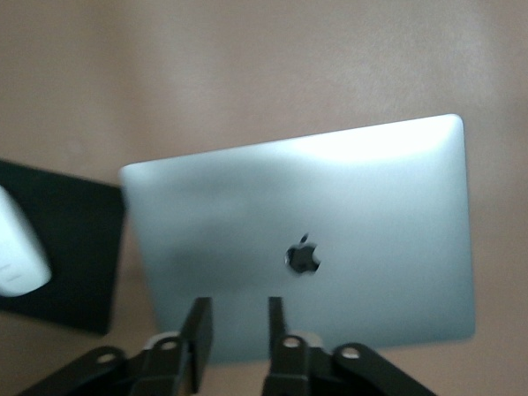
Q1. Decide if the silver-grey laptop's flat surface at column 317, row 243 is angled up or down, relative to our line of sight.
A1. down

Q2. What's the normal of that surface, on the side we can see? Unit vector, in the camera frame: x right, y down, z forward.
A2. x=-0.06, y=0.20, z=-0.98

